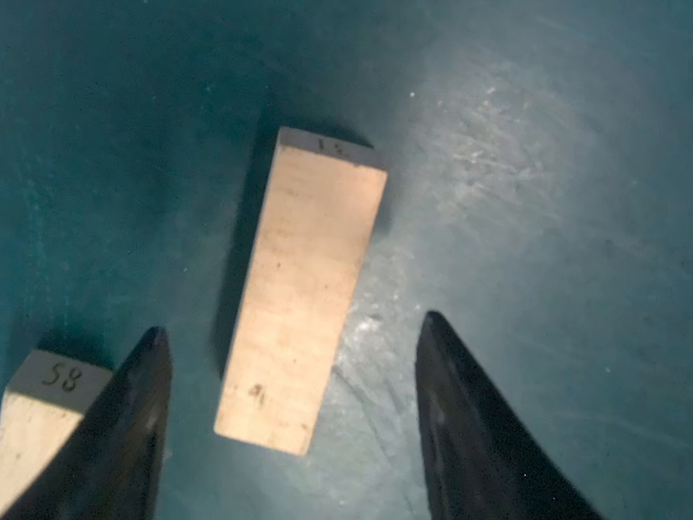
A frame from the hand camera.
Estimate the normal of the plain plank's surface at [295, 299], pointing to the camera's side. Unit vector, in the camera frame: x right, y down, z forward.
(0.10, 0.52, -0.85)
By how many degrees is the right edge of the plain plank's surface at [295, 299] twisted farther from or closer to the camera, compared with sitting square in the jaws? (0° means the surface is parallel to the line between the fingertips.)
3° closer.
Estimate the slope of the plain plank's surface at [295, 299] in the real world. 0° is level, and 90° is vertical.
1°.
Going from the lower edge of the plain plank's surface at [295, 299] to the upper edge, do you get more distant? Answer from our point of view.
Nope.
